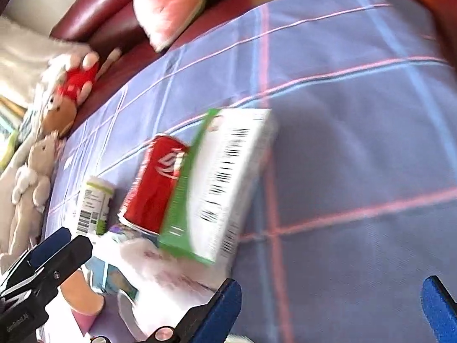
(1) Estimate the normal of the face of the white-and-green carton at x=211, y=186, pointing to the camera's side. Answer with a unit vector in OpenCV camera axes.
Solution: x=-0.50, y=-0.45, z=-0.74
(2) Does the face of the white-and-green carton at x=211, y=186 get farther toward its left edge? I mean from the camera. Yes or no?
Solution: Yes
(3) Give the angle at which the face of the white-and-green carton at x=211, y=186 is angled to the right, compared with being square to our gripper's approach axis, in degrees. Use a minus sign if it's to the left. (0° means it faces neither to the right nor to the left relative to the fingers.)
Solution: -11
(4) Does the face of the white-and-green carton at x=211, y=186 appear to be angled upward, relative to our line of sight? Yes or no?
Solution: Yes
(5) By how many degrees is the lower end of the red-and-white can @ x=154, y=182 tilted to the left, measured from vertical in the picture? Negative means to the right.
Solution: 22
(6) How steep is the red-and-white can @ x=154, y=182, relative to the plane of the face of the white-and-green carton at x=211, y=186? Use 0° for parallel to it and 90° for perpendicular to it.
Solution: 3 degrees
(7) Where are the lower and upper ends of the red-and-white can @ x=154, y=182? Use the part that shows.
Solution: x=137, y=229 and x=174, y=137
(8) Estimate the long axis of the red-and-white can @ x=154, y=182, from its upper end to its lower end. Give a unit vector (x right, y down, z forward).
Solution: x=-0.37, y=0.90, z=-0.24
